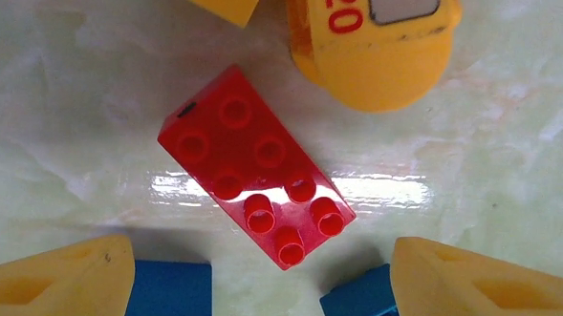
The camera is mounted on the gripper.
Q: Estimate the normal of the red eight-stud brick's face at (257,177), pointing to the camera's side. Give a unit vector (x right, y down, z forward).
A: x=0.25, y=0.34, z=-0.91
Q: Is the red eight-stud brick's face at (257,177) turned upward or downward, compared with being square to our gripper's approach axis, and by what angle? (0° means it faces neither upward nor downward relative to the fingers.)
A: 16° upward
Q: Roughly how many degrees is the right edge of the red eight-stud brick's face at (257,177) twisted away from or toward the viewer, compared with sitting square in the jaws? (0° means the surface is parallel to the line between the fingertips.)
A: 12° away from the viewer
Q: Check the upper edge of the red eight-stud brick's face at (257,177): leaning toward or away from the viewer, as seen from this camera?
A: Toward the viewer
